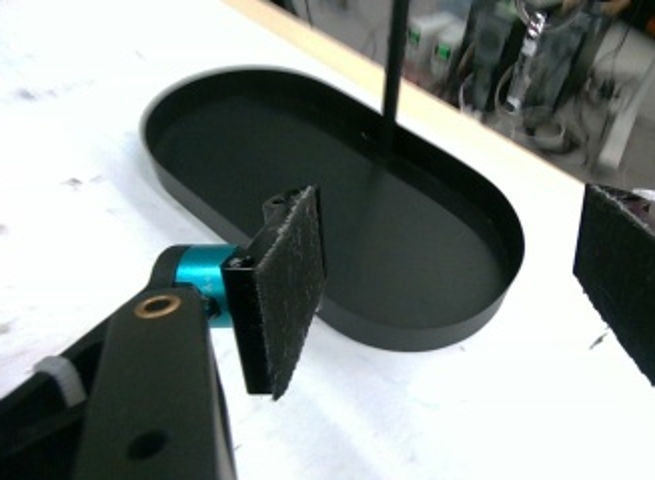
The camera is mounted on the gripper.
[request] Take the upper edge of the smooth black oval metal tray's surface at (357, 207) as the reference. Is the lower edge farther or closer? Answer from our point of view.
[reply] Closer.
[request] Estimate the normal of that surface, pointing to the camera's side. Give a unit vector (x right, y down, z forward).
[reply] x=-0.01, y=-0.64, z=-0.77
